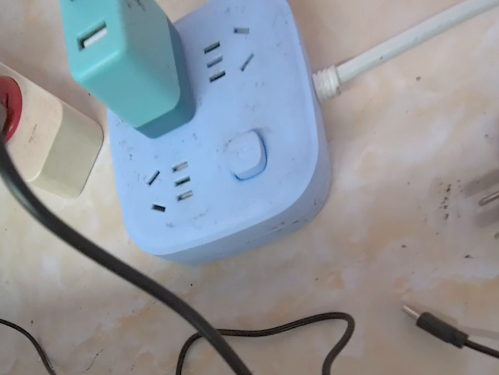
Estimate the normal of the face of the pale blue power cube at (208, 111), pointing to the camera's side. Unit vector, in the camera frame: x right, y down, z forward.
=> x=-0.38, y=-0.32, z=-0.87
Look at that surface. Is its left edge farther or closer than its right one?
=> Farther.
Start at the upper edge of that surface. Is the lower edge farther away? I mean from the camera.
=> No.
